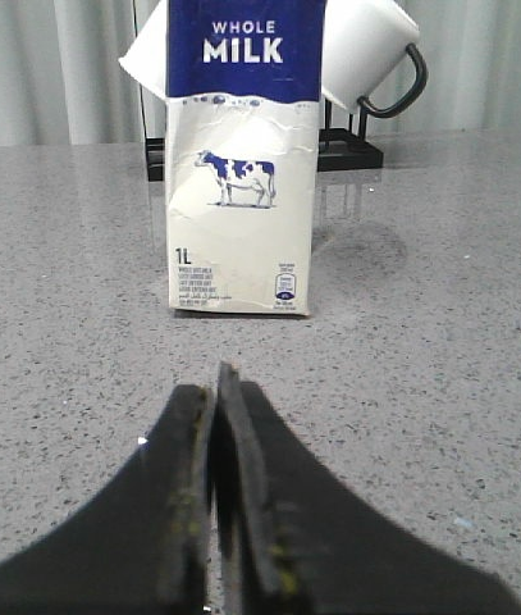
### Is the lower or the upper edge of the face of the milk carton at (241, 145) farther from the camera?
lower

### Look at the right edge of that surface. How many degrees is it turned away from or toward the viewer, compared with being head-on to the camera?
toward by 5°

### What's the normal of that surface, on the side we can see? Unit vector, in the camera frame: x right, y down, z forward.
(-0.07, 0.40, -0.91)

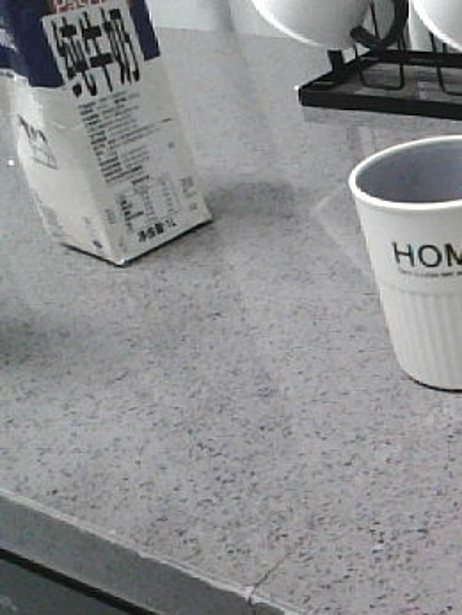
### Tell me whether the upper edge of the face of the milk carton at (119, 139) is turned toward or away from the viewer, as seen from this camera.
toward

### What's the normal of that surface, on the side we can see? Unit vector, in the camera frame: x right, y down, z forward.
(0.55, 0.30, -0.78)

